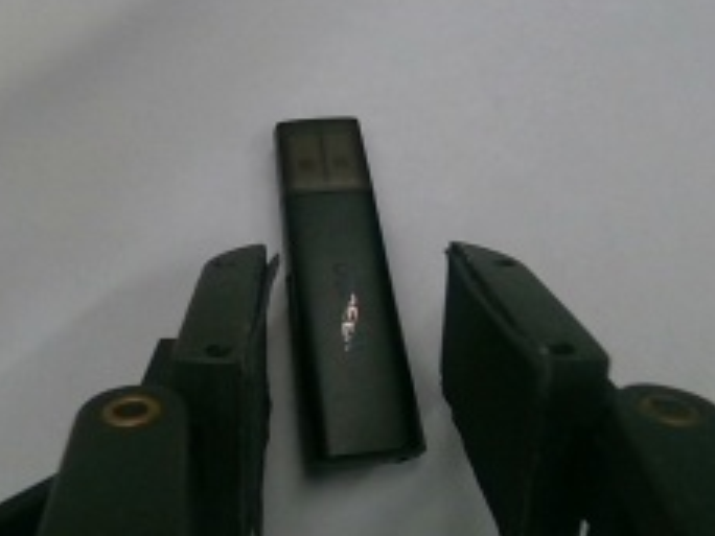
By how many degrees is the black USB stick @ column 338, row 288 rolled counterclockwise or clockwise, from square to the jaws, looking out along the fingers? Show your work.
Ends: upper column 316, row 118; lower column 361, row 462
Axis, lower to upper (right, down, forward): (-0.13, -0.91, 0.38)
Fingers: (-0.10, -0.31, 0.95)
Result: 7° counterclockwise
